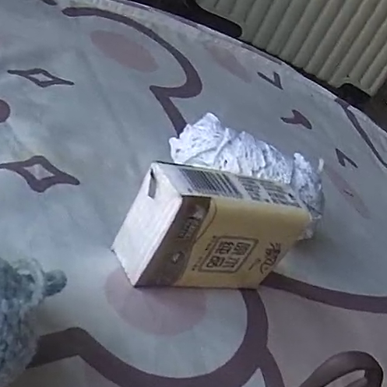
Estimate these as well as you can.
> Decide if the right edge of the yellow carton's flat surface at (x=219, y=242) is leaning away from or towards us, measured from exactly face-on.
away from us
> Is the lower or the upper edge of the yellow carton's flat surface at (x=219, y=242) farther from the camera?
the lower edge
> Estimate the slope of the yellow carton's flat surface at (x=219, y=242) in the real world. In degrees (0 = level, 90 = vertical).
85°
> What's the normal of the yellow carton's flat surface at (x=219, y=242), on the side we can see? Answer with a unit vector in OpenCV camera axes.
x=0.45, y=0.65, z=-0.61
